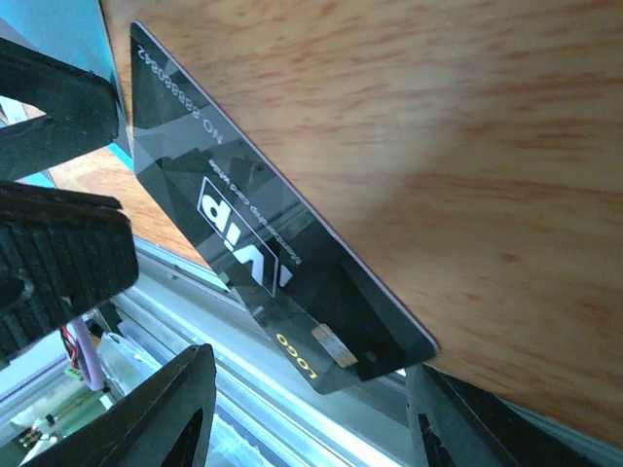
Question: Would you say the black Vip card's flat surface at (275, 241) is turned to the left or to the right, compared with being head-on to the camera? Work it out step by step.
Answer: Normal (right, down, forward): x=-0.65, y=0.49, z=-0.57
Result: to the left

